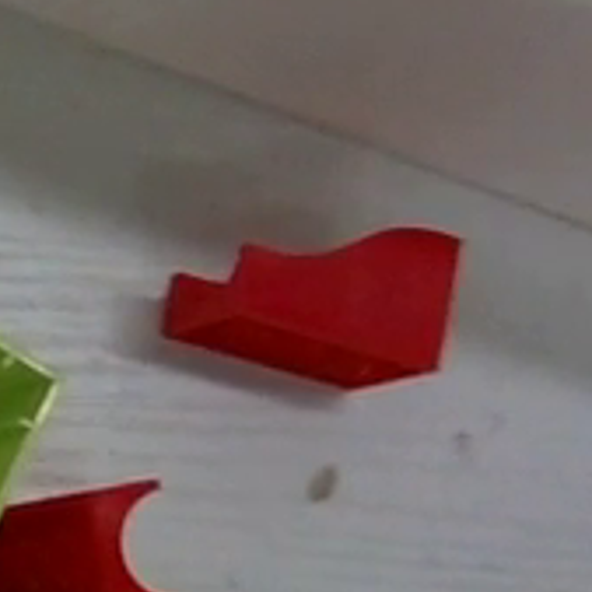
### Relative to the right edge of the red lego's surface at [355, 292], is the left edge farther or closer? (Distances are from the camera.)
Closer.

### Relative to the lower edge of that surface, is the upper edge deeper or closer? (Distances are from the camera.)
Deeper.

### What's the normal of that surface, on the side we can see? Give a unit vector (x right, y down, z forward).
x=0.59, y=-0.17, z=-0.79

